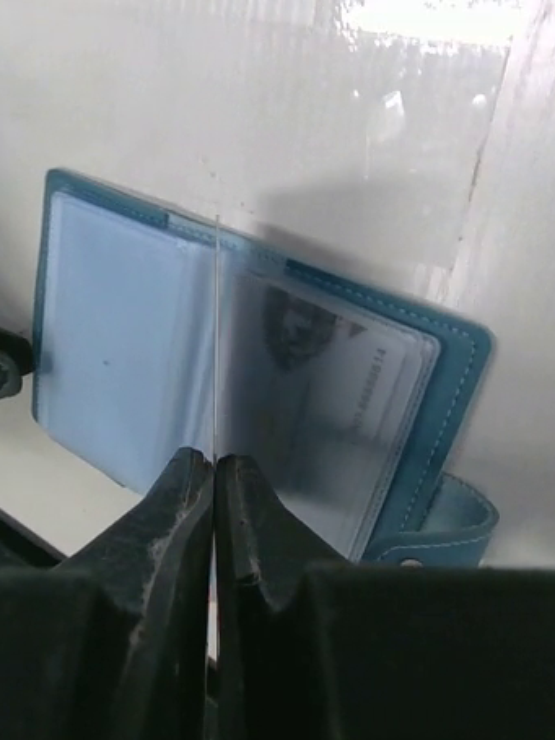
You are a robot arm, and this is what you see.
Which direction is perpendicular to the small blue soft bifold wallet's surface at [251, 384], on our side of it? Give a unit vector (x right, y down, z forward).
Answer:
(-0.49, 0.26, -0.83)
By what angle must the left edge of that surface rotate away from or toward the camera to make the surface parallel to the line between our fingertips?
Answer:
Turn it 34 deg toward the camera
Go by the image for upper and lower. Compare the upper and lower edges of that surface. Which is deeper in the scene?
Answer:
Lower
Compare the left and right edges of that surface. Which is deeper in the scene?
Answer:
Left
